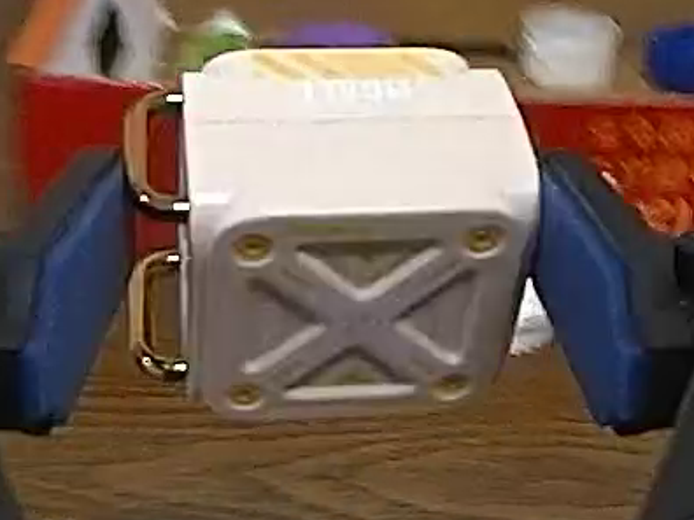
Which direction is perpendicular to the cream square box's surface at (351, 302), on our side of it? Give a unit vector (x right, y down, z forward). x=0.09, y=0.65, z=-0.75
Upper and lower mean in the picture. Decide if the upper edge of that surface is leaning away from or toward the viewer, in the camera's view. toward the viewer
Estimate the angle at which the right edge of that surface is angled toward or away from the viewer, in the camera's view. away from the viewer by 8 deg
